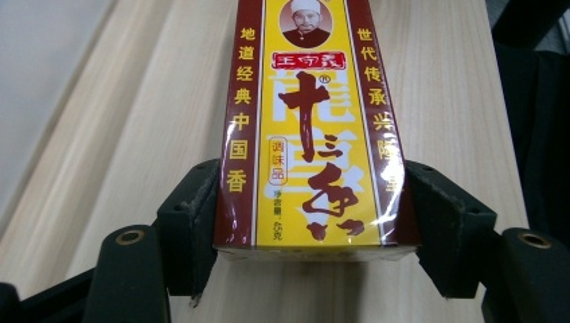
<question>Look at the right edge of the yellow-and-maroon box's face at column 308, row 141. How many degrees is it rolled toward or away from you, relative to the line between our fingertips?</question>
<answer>0 deg.</answer>
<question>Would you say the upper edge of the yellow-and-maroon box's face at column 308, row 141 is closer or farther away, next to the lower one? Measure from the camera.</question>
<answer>Farther away.</answer>
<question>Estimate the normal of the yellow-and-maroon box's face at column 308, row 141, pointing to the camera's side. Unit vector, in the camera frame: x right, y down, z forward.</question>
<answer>(0.01, -0.40, -0.91)</answer>
